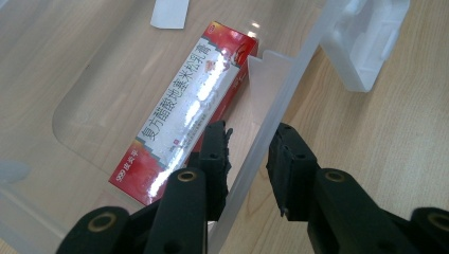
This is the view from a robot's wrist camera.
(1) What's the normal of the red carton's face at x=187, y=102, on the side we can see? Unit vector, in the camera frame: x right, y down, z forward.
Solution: [-0.09, -0.24, -0.97]
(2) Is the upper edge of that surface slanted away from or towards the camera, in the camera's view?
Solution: away
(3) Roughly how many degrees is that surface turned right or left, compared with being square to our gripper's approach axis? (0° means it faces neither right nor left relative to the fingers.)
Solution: 6 degrees left
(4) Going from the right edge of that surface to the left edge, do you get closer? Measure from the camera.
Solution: no
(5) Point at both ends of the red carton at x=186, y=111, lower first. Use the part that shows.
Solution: x=129, y=195 and x=241, y=29
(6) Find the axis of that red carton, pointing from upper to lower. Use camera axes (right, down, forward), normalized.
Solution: [-0.53, 0.83, -0.16]
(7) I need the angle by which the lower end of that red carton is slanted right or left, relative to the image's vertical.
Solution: 34 degrees left
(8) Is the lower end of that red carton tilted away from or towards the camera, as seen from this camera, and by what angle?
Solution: 8 degrees towards
